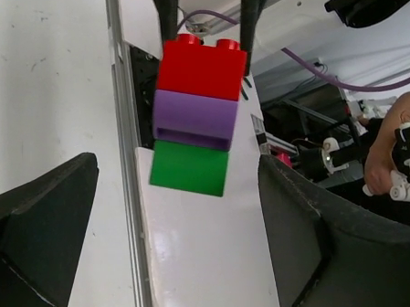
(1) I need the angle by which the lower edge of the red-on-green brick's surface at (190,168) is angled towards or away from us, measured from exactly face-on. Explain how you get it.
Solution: Normal (right, down, forward): x=-0.02, y=0.10, z=-1.00
Result: Away by 8°
